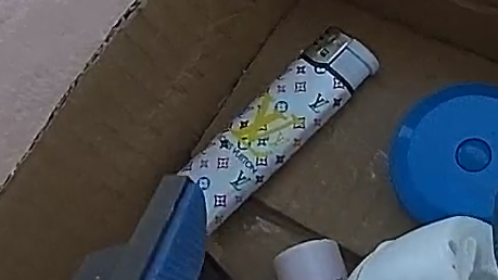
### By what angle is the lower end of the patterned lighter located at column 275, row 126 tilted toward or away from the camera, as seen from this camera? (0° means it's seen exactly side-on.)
Toward by 6 deg

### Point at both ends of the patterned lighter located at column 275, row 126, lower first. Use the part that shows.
column 190, row 211 and column 360, row 40

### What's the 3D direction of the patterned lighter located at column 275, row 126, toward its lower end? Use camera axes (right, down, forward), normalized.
x=-0.70, y=0.71, z=-0.06

